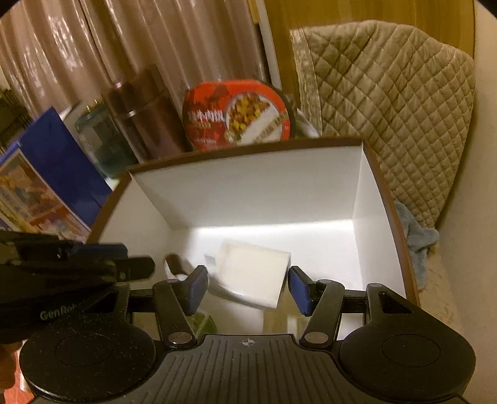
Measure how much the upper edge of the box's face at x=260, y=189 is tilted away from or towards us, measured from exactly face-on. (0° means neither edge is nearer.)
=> Towards by 45 deg
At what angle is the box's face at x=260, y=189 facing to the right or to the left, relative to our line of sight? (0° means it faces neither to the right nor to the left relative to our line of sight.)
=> Left by 5 deg
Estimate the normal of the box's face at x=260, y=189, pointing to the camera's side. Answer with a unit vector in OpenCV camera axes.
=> x=-0.10, y=0.74, z=-0.66
